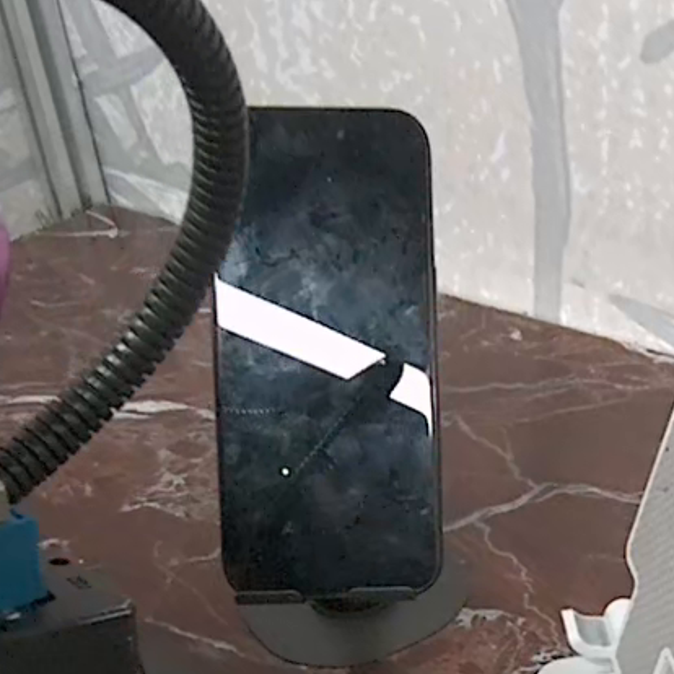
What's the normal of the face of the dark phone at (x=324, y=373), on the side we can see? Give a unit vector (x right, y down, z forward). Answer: [-0.14, -0.17, -0.98]
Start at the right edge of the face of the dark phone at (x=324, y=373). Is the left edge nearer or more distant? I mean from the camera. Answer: more distant
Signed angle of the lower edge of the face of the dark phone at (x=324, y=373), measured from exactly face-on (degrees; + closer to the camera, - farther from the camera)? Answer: 8
